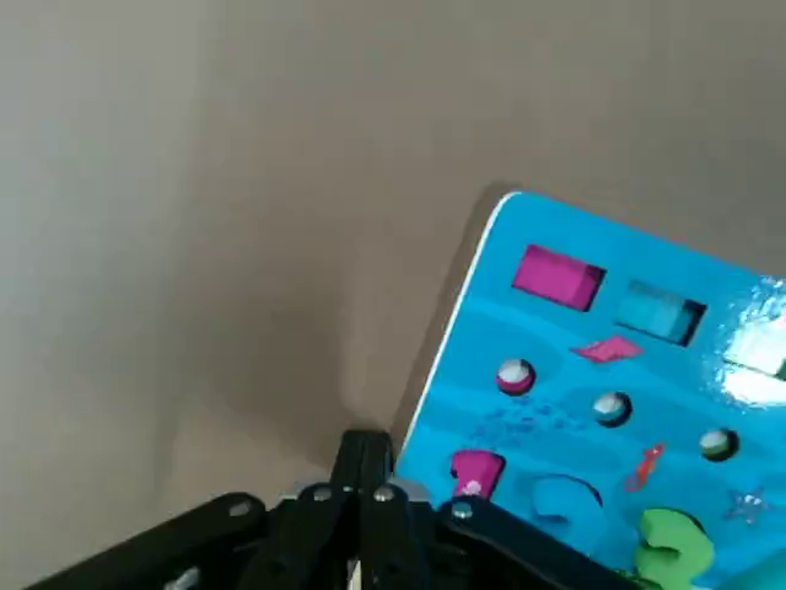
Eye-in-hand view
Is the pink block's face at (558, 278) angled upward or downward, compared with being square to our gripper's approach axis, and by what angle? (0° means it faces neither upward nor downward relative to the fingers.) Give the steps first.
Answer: Normal (right, down, forward): (-0.01, 0.20, -0.98)
Fingers: (0.02, -0.11, 0.99)
Result: down by 5 degrees
